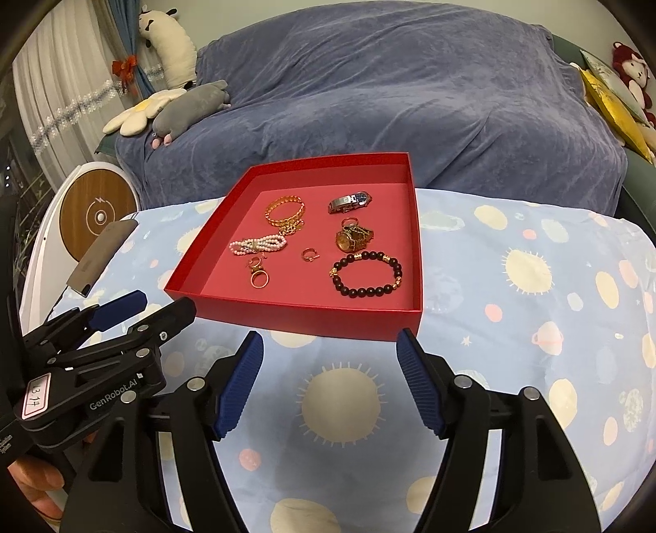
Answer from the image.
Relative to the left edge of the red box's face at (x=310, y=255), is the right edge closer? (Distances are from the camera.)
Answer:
yes
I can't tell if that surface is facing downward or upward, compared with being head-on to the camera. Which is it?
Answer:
upward
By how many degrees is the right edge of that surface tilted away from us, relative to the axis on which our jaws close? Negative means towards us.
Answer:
-11
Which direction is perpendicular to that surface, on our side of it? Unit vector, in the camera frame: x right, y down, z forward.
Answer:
x=-0.19, y=-0.64, z=-0.74
